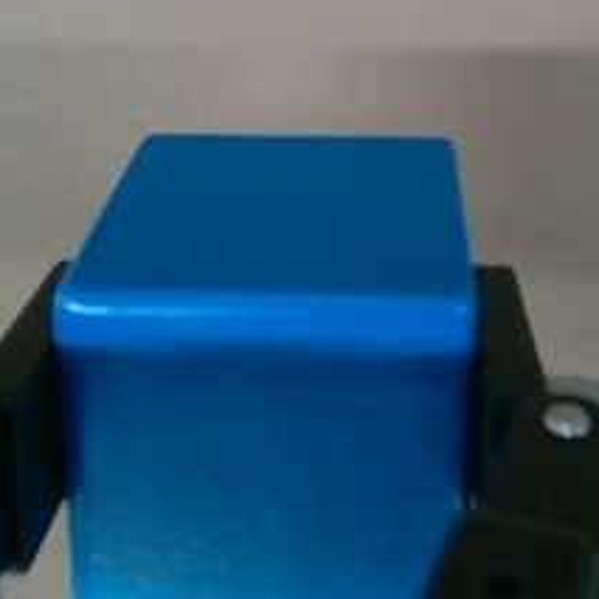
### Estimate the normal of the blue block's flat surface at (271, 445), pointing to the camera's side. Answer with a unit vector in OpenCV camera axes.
(-0.06, 0.52, -0.85)

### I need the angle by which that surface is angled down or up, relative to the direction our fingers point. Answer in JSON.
{"direction": "down", "degrees": 6}

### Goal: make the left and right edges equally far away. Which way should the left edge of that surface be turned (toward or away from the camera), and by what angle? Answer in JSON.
{"turn": "toward", "degrees": 6}

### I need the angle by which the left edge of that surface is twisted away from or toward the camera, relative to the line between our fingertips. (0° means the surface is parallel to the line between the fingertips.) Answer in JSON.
{"direction": "away", "degrees": 1}

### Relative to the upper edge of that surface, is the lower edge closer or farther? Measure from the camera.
farther

